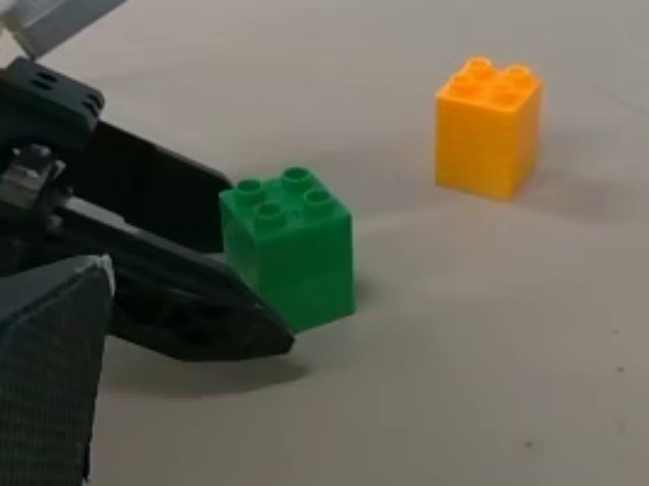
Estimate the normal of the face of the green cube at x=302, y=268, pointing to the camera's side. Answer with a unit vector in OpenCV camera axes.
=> x=0.36, y=0.51, z=-0.78
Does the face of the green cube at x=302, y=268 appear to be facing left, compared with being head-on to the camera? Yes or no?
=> No
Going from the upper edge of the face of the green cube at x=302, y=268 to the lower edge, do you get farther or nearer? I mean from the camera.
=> Farther
